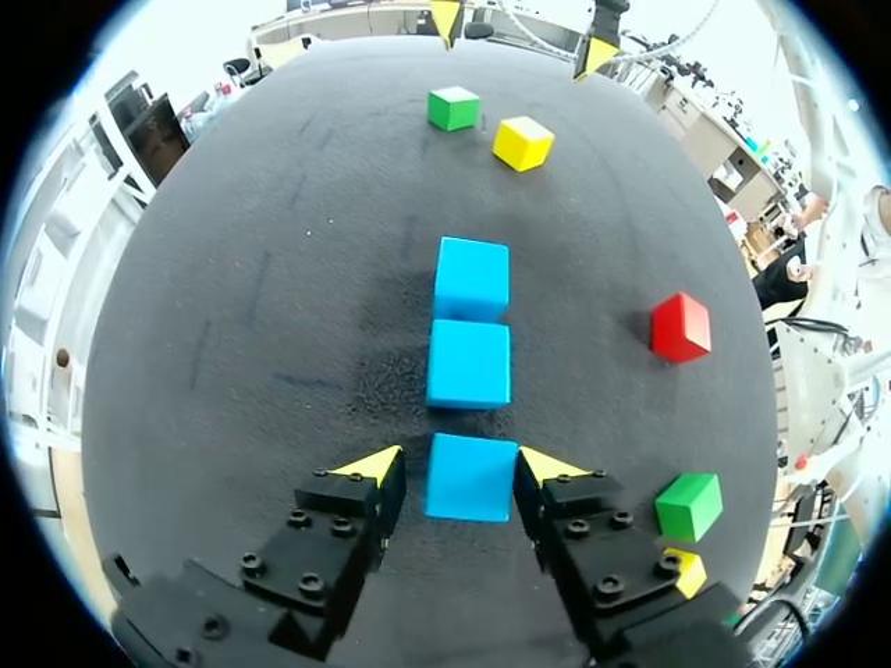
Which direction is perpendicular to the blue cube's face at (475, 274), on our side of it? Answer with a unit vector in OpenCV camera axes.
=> x=0.10, y=-0.31, z=-0.95
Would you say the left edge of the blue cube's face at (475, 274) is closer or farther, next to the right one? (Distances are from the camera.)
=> Closer
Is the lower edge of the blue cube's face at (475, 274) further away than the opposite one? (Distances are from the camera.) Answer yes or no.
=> No
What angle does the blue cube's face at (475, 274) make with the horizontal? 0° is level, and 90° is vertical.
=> 2°
